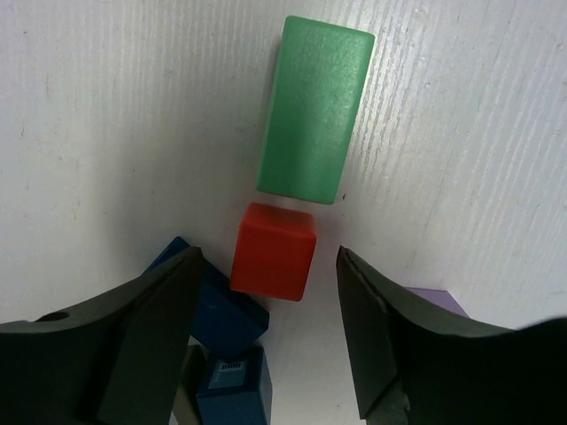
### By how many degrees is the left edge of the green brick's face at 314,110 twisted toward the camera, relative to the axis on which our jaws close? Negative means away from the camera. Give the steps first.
Normal (right, down, forward): [-0.03, 0.28, -0.96]
Line between the fingertips: [1.00, 0.01, 0.00]
Result: -2

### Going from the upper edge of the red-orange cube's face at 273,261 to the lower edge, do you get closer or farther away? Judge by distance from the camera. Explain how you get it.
Normal (right, down, forward): [-0.03, 0.26, -0.96]
Result: farther away

